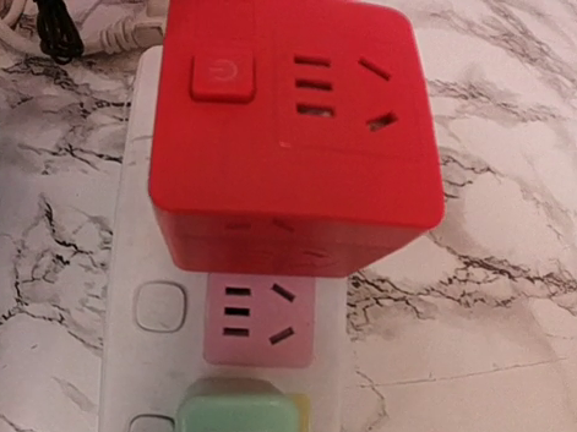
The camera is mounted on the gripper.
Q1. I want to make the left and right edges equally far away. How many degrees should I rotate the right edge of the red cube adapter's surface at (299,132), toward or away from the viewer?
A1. turn it 13 degrees toward the viewer

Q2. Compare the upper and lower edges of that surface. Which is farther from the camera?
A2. upper

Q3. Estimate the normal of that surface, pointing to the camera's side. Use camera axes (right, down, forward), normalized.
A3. x=0.18, y=-0.31, z=-0.93

